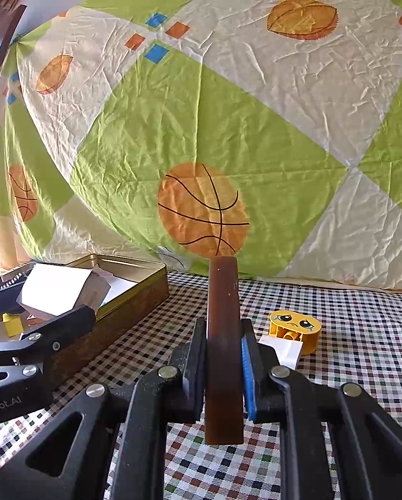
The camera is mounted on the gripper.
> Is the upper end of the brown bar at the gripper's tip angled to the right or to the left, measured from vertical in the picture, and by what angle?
Left by 1 deg.
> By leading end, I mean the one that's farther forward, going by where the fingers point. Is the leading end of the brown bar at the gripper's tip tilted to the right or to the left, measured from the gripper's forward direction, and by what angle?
0 deg.
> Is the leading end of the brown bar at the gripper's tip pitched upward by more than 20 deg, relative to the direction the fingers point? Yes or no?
Yes.
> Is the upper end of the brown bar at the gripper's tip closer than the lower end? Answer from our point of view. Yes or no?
No.
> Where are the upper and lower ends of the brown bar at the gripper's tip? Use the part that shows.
(222,256) and (224,444)
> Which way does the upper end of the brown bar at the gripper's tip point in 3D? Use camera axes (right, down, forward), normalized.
(0.05, -0.73, 0.69)
